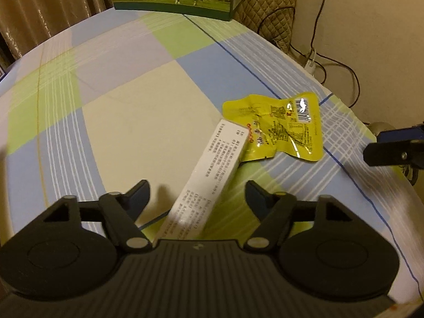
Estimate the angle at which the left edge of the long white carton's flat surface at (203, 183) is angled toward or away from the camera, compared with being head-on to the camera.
away from the camera by 2 deg
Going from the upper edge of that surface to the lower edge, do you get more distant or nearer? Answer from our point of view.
nearer
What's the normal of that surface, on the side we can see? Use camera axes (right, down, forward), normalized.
[0.00, -0.32, -0.95]
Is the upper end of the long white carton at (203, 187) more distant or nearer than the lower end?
more distant
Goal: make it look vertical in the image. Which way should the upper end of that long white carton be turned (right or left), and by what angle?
turn it left by 29 deg
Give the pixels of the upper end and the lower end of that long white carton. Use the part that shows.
(237, 123) and (167, 250)
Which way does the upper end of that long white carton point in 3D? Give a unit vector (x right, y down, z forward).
[0.45, -0.85, 0.28]
